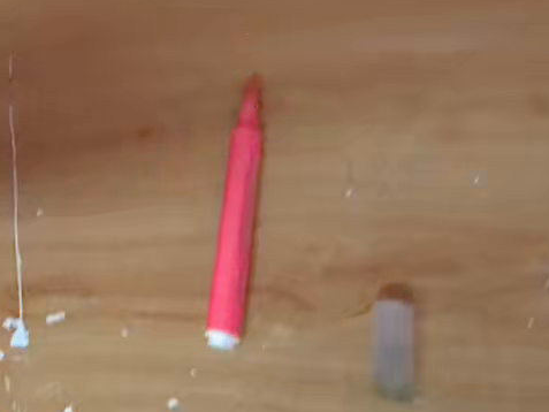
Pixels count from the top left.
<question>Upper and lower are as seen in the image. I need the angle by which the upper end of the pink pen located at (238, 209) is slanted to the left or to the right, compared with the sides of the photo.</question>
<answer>7° to the right</answer>
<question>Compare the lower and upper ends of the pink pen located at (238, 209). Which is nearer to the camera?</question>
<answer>the lower end</answer>
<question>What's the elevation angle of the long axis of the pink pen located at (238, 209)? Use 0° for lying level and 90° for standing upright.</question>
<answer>1°</answer>
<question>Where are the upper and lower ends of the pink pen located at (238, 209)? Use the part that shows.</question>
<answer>(255, 76) and (221, 349)</answer>
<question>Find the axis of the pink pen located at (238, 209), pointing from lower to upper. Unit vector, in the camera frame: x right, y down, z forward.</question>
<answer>(0.13, -0.94, 0.30)</answer>
